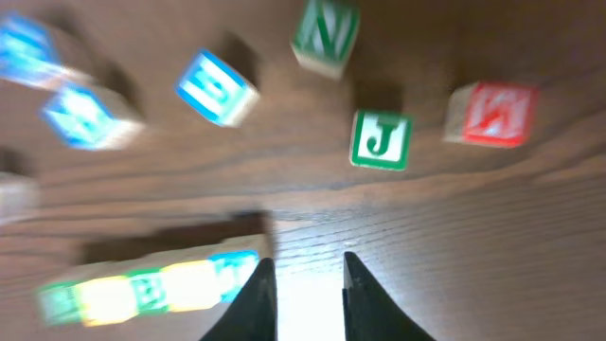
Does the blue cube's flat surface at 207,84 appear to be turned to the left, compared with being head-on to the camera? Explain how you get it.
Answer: Normal (right, down, forward): (-0.09, 0.14, -0.99)
Result: yes
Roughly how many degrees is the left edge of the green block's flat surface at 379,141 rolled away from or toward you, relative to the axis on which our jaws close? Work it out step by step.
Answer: Normal (right, down, forward): (-0.10, 0.13, -0.99)
Line between the fingertips: (1.00, 0.01, 0.00)
Result: 6 degrees away from me
